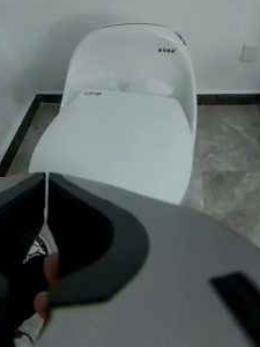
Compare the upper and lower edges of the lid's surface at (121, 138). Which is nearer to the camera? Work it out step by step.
Normal (right, down, forward): [0.04, -0.24, -0.97]
Result: the lower edge
